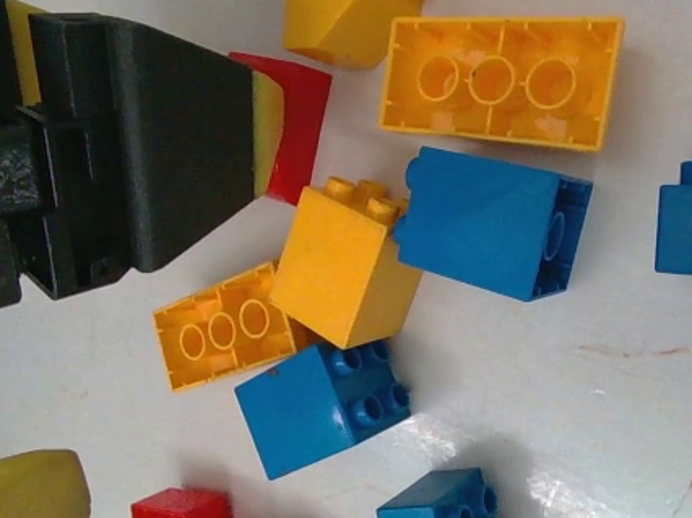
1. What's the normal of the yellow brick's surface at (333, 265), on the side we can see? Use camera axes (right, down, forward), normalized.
[-0.57, 0.03, -0.82]
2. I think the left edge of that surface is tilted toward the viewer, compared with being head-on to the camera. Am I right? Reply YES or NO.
NO
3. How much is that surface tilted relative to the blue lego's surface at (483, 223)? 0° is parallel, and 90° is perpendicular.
1 degree
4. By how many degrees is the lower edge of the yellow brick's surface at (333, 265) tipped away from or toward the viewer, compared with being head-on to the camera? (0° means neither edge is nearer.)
Away from the viewer by 3 degrees
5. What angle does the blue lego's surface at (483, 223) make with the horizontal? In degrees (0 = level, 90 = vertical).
0 degrees
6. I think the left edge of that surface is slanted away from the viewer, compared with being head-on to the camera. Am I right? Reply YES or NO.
YES
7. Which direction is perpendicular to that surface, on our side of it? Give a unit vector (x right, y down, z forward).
[-0.59, 0.04, -0.81]
